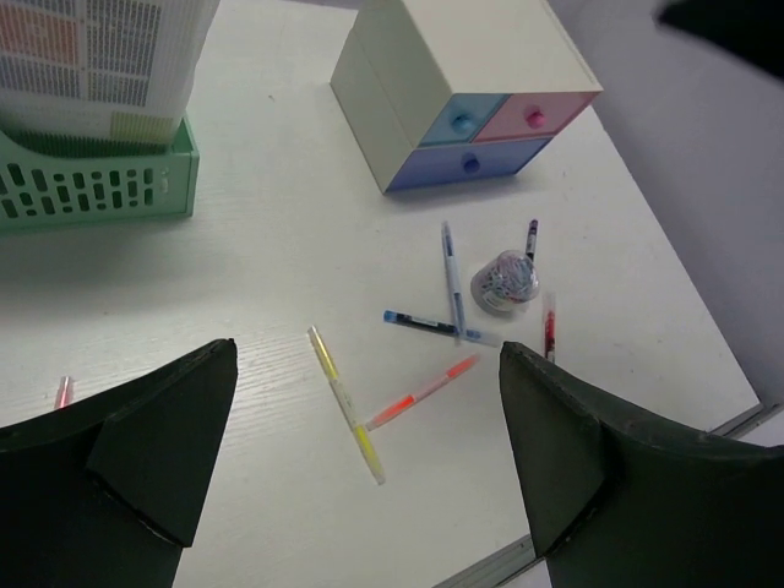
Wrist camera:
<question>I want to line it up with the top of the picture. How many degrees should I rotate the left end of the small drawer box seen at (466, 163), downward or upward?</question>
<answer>Turn it 8 degrees up.</answer>
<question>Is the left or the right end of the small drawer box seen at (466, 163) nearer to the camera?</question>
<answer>Left.</answer>
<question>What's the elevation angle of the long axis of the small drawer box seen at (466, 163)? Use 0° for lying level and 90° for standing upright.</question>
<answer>1 degree.</answer>
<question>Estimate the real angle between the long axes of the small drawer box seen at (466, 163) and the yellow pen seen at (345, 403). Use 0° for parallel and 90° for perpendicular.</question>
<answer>86 degrees.</answer>
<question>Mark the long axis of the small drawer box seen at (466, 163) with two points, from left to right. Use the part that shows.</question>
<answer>(386, 175) and (550, 152)</answer>
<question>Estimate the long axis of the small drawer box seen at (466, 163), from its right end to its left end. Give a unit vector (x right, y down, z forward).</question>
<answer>x=-0.83, y=0.24, z=-0.50</answer>
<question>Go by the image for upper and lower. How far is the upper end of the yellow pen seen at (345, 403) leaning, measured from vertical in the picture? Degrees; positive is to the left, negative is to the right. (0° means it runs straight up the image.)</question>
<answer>25</answer>
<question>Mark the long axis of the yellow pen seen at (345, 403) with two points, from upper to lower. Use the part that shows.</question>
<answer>(309, 327) and (382, 483)</answer>
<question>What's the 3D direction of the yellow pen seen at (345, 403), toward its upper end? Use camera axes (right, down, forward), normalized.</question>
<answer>x=-0.45, y=-0.87, z=0.20</answer>
